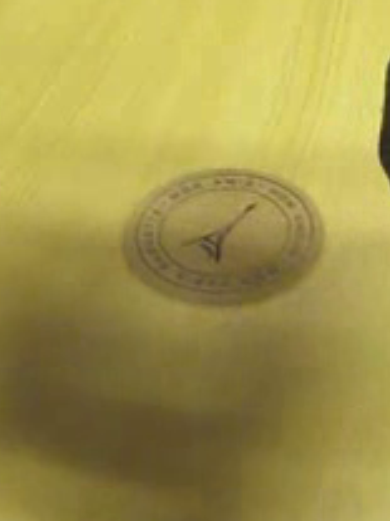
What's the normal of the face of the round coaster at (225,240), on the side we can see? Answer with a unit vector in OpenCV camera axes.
[-0.12, -0.45, -0.89]
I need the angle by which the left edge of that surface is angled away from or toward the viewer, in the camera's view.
away from the viewer by 7 deg
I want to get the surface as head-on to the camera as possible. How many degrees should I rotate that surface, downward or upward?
turn it downward by 28 deg
